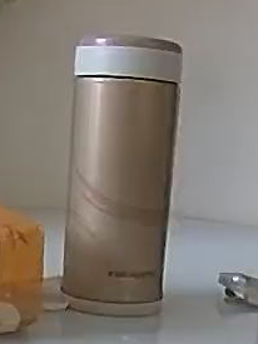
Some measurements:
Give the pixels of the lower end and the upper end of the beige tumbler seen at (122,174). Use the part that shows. (110,315) and (134,36)
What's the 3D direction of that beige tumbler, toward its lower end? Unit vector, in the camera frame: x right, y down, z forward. x=-0.09, y=0.99, z=0.05
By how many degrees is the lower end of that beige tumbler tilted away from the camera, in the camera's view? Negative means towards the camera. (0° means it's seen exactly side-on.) 4
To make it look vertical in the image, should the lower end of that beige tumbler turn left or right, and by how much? Turn it right by 5°.
